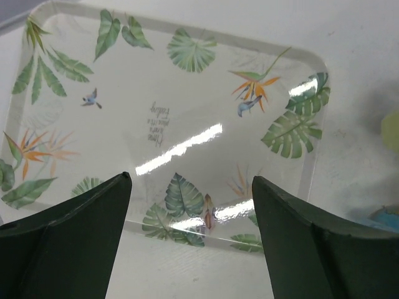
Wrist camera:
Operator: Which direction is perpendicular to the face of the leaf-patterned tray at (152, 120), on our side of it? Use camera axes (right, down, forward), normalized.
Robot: [0.01, -0.01, -1.00]
